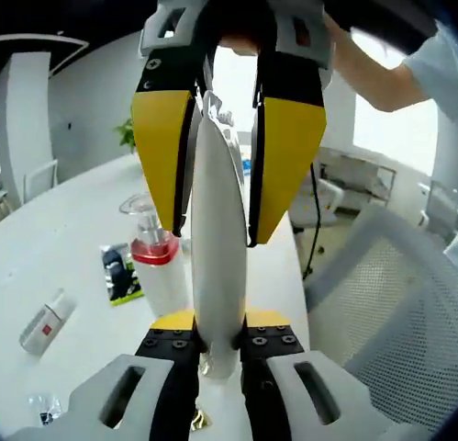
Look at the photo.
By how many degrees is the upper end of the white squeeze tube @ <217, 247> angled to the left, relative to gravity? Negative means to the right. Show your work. Ends: upper <212, 114>; lower <220, 379>
Axis, lower to upper (right, down, forward): x=-0.01, y=-0.96, z=-0.29
Up: x=0.03, y=-0.87, z=-0.49
Result: 2
